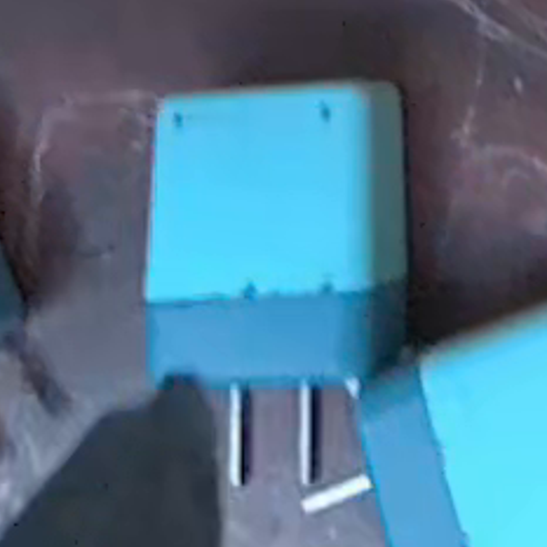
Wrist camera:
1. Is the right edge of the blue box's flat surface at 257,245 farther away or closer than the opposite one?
Closer
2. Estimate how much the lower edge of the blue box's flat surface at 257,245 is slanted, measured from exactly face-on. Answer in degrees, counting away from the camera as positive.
3
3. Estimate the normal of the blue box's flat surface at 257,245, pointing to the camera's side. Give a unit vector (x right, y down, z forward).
x=-0.38, y=0.07, z=-0.92
